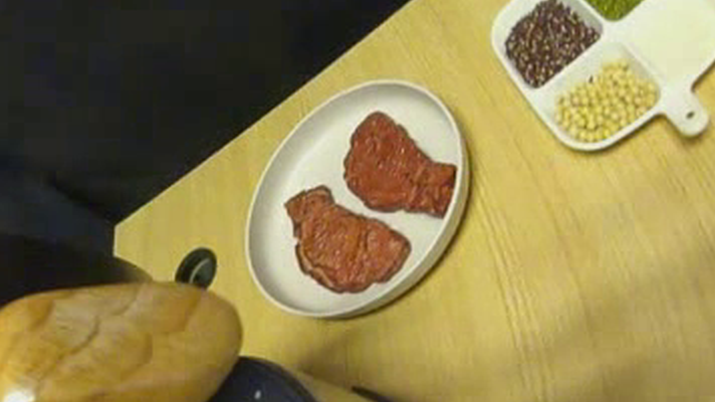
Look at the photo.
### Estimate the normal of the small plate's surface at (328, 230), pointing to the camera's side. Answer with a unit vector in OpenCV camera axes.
(-0.57, -0.42, -0.71)

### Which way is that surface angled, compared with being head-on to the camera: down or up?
up

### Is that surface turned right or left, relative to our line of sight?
left

